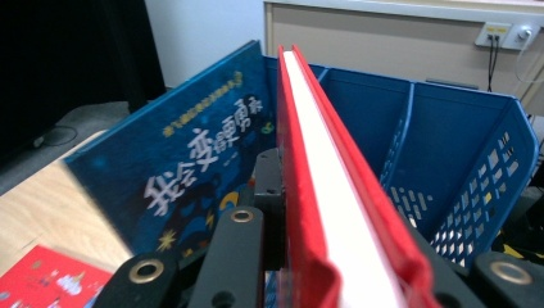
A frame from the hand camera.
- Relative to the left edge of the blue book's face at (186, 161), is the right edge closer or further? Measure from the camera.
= Further.
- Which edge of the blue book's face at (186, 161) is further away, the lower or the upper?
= Lower.
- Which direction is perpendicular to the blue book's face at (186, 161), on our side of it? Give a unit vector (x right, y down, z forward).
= [0.88, 0.18, -0.44]
